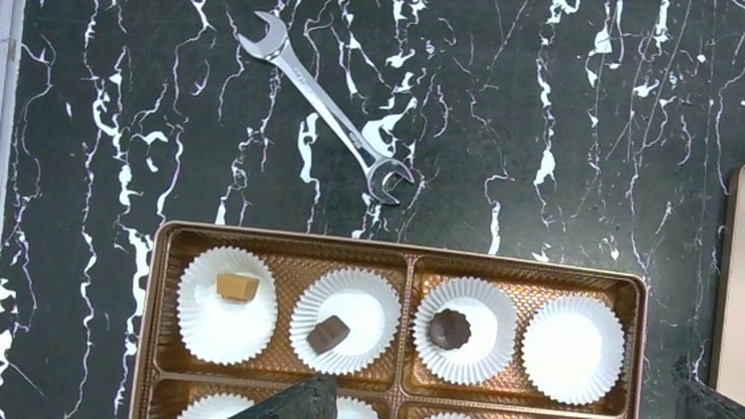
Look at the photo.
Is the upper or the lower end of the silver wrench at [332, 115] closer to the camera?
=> the lower end
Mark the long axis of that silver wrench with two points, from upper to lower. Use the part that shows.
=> [249, 17] and [403, 198]
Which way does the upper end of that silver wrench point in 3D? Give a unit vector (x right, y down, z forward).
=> (-0.63, -0.74, 0.25)
